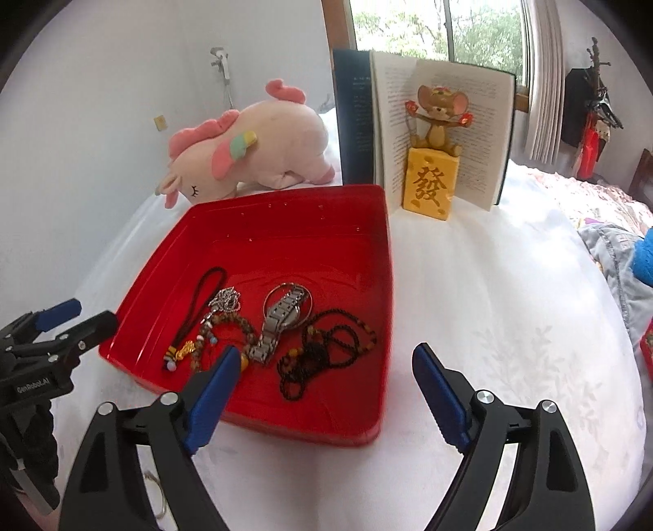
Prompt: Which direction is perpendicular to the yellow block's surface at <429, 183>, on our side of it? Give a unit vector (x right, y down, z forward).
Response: x=-0.51, y=0.58, z=-0.64

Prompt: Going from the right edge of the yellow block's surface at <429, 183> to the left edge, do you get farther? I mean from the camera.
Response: Yes.

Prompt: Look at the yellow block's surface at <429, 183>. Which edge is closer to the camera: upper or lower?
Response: Upper.

